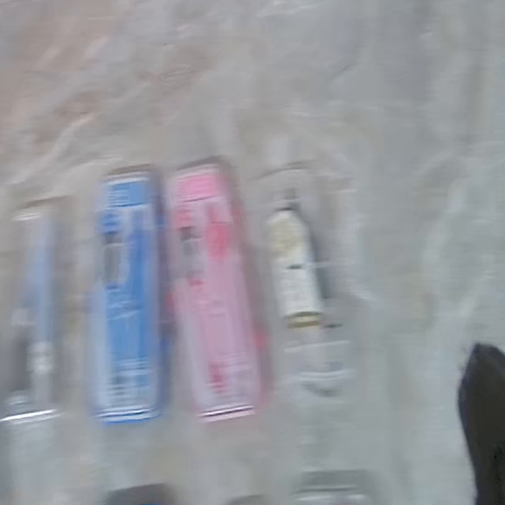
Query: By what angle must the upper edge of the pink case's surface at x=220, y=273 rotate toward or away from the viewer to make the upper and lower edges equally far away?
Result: Turn it toward the viewer by 13°.
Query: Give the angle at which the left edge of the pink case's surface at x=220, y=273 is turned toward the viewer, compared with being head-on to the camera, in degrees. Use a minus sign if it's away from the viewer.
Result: -13
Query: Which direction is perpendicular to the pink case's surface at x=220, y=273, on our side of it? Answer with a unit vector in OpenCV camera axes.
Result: (-0.18, -0.24, -0.95)
